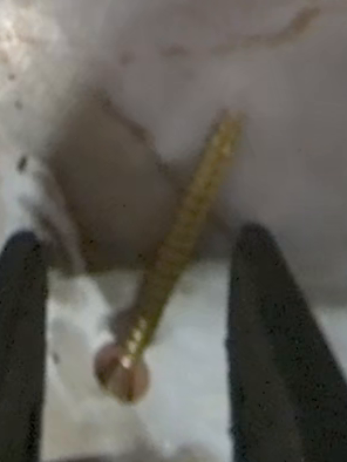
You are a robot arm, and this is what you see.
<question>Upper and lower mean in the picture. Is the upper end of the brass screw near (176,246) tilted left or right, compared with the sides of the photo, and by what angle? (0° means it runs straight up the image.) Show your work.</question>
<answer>Ends: upper (236,116); lower (109,392)
Result: 25° right.</answer>
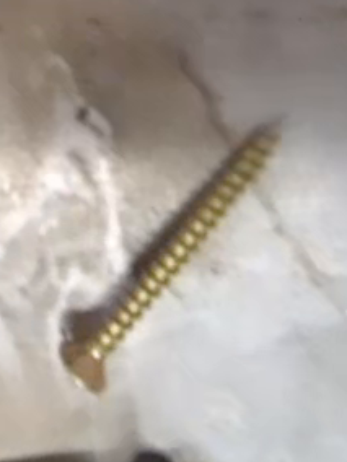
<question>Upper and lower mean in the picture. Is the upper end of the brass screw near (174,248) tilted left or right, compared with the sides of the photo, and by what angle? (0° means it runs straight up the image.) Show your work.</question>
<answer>Ends: upper (275,126); lower (70,373)
Result: 40° right.</answer>
